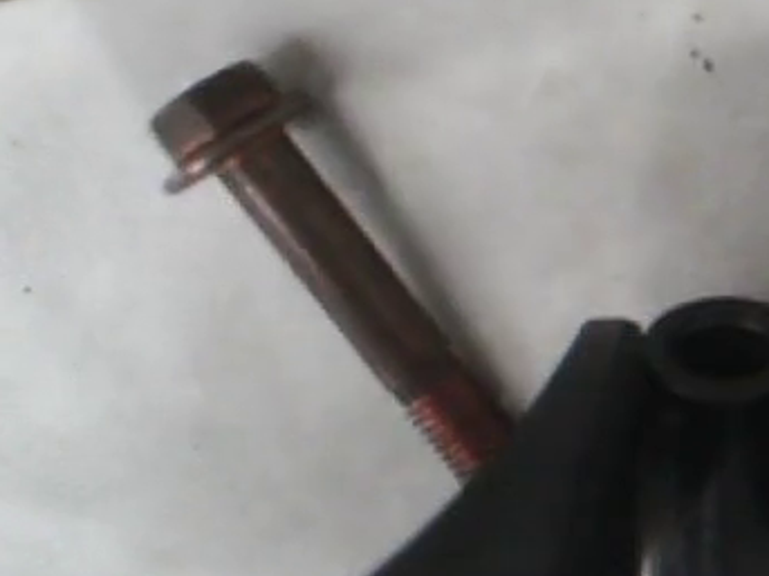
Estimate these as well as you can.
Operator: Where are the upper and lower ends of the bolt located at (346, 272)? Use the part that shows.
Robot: (194, 83) and (491, 456)
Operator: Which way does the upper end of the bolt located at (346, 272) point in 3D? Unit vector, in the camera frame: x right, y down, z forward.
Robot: [-0.61, -0.78, -0.15]
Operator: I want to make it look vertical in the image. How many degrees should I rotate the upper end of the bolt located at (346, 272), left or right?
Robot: turn it right by 39°
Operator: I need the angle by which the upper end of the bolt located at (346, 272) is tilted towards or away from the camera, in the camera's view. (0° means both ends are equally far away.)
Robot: towards the camera by 7°
